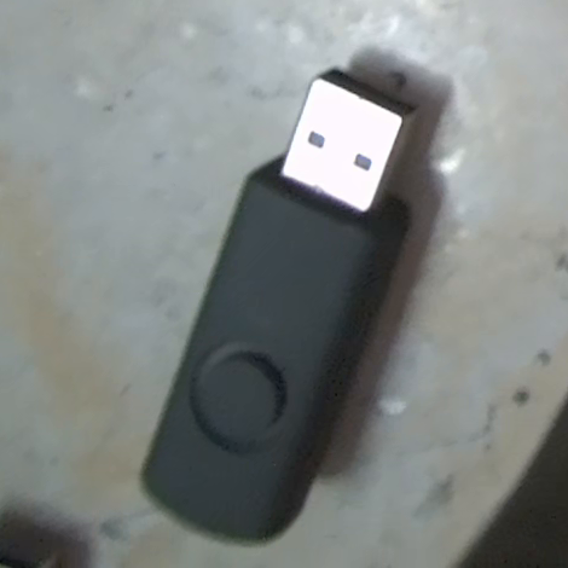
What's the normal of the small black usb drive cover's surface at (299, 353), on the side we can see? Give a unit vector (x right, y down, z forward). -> x=-0.47, y=0.44, z=-0.76
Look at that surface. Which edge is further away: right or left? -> The left edge
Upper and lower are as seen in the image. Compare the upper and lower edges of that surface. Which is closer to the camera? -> The upper edge
